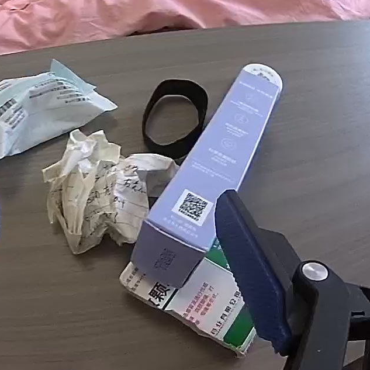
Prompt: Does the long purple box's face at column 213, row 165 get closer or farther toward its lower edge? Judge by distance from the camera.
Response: closer

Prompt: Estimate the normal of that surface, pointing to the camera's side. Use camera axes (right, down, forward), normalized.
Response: (0.26, -0.60, -0.75)

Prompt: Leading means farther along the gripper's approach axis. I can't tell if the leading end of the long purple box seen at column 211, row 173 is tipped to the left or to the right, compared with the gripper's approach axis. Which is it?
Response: right

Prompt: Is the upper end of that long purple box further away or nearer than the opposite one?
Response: further away

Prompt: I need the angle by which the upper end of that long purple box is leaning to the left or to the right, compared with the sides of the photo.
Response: 29 degrees right

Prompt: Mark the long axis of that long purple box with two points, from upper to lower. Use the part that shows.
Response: column 266, row 66 and column 148, row 276

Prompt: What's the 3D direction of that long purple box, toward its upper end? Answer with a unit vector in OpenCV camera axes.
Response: (0.41, -0.65, 0.64)

